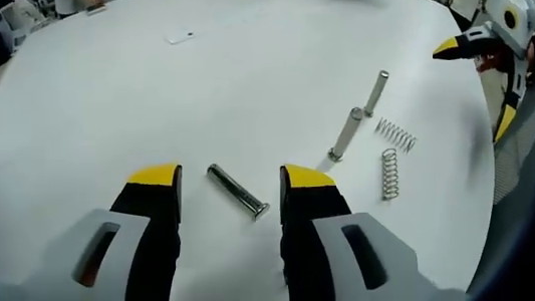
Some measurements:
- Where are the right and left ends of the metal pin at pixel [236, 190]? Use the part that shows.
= [264, 213] and [210, 166]
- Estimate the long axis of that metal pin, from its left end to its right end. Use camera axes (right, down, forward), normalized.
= [0.75, 0.54, -0.38]
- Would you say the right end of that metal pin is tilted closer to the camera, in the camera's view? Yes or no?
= yes
